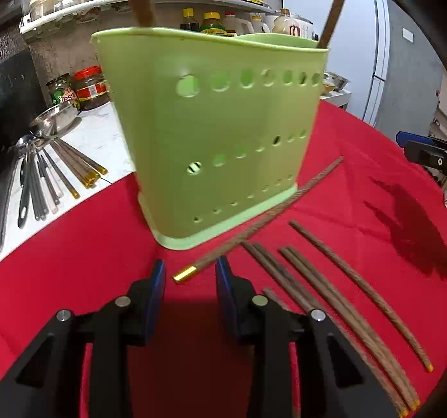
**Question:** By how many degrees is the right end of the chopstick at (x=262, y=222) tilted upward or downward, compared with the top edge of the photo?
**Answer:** 36 degrees upward

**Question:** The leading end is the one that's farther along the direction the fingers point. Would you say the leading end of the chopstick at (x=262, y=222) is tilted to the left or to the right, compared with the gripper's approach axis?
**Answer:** to the right

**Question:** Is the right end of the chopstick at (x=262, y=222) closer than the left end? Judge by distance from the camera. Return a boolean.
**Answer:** false

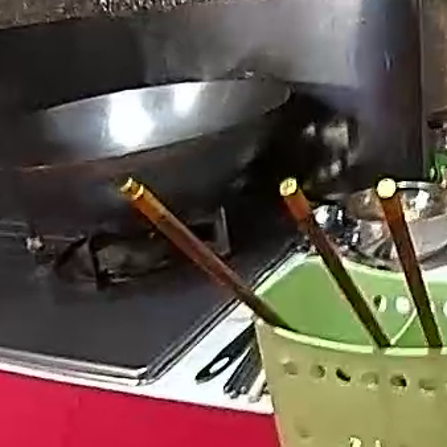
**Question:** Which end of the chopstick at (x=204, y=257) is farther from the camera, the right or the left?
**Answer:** the right end

